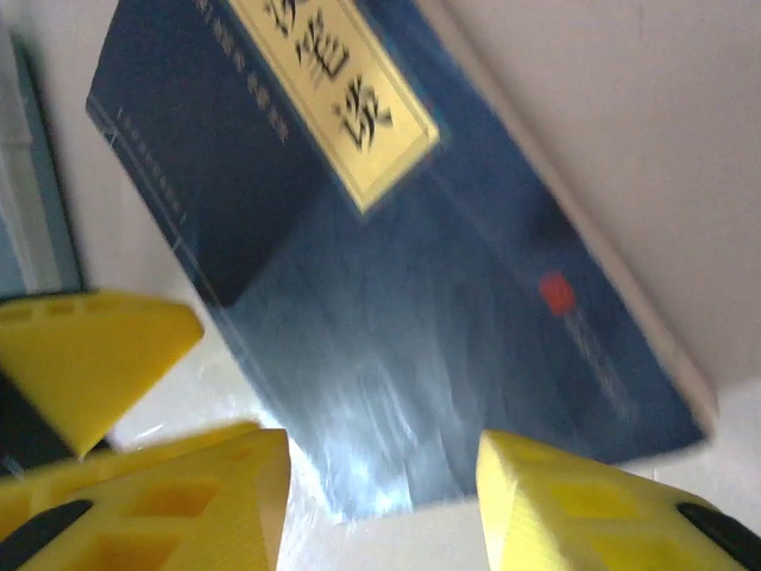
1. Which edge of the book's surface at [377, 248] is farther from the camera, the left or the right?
The left edge
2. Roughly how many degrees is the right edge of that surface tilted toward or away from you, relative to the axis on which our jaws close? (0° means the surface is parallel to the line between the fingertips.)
Toward me by 36 deg
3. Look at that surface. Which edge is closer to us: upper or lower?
The upper edge
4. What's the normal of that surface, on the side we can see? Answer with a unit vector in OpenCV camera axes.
[-0.60, 0.29, -0.75]
